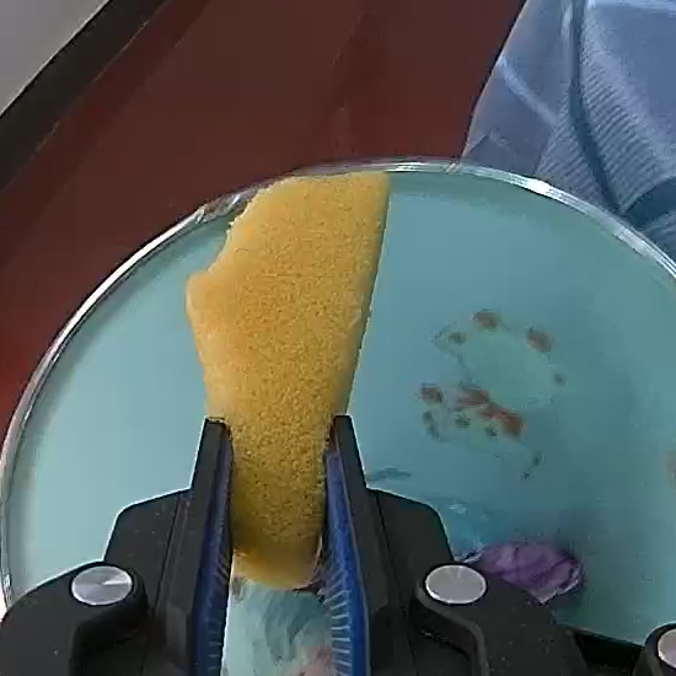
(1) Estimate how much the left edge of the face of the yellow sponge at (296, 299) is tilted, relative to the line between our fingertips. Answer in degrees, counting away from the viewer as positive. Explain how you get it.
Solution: Normal (right, down, forward): [0.07, -0.60, -0.80]
Line between the fingertips: [1.00, 0.00, 0.10]
Result: 1
